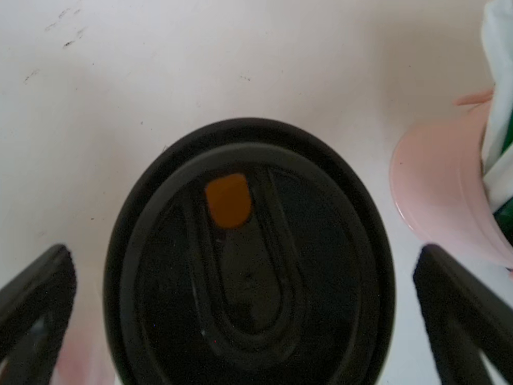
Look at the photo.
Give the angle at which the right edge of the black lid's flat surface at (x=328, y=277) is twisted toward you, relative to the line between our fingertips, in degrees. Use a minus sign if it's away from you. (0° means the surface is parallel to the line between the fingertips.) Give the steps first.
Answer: Normal (right, down, forward): x=0.04, y=0.02, z=-1.00
Line between the fingertips: x=1.00, y=0.00, z=0.04
Result: 0
